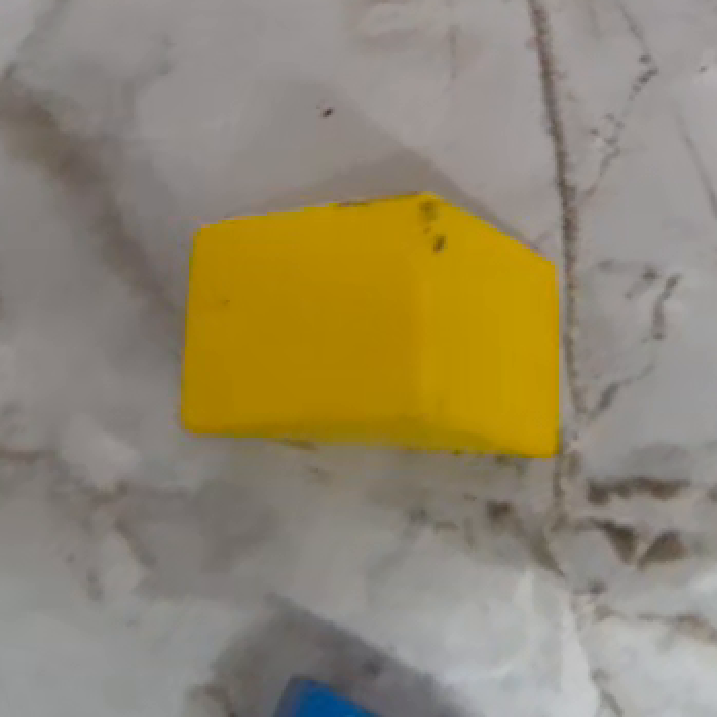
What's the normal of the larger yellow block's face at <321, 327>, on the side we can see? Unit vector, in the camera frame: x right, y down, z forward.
(-0.53, -0.15, -0.83)
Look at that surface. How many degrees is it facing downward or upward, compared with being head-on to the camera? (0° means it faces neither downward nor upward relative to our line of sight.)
Up by 12 degrees.
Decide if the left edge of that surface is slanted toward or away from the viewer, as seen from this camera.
Away.
